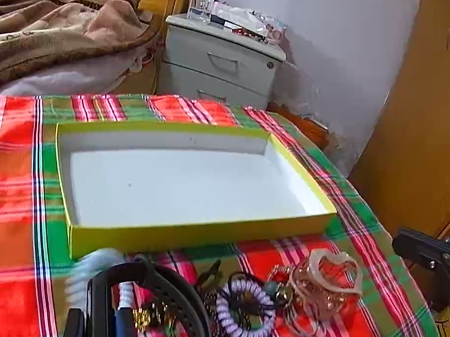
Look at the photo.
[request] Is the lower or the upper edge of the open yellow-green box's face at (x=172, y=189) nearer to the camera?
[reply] the lower edge
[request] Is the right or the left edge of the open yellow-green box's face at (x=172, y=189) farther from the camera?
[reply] the right edge
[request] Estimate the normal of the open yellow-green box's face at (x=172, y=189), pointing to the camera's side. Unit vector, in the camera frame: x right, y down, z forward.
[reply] [0.35, -0.79, -0.50]
